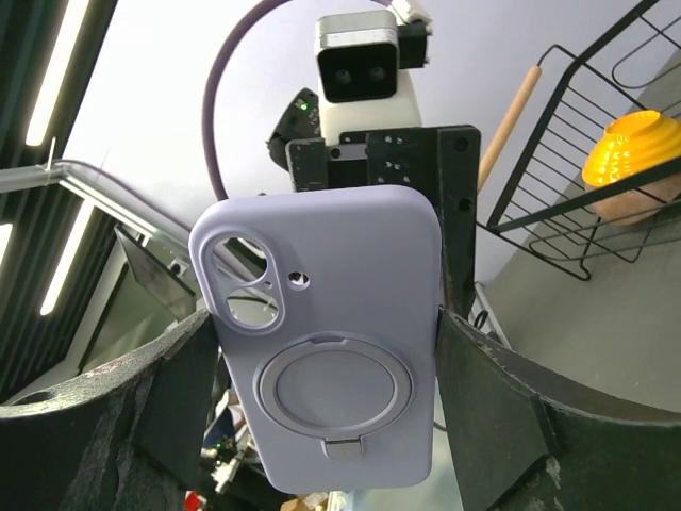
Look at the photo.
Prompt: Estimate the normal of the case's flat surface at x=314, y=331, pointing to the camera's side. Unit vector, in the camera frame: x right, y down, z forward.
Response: x=0.01, y=0.51, z=-0.86

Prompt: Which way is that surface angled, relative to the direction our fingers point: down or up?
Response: up

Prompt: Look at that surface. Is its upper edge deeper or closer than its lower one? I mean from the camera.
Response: closer

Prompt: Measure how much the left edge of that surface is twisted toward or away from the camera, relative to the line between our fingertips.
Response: 0 degrees

